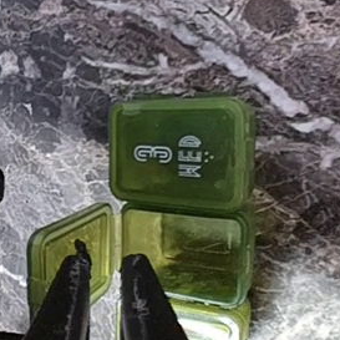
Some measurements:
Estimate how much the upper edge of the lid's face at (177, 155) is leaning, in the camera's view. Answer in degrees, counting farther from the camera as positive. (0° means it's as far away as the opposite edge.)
-8
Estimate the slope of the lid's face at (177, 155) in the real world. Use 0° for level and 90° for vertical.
2 degrees.
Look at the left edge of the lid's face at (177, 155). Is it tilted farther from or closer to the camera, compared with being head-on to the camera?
Farther.
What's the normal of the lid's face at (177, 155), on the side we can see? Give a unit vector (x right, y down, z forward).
(-0.46, 0.15, -0.88)
